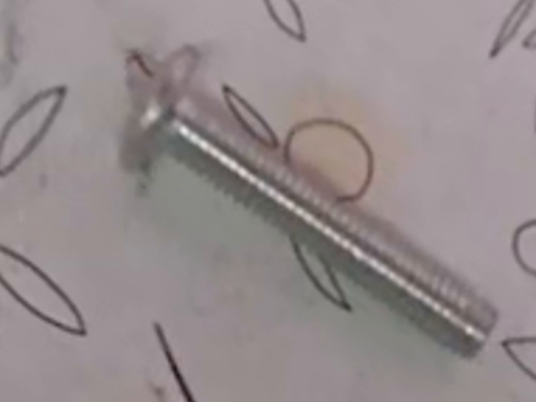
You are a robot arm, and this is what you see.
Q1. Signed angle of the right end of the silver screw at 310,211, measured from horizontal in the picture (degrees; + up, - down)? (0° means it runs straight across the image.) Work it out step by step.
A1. Ends: right 491,338; left 120,78
Result: -35

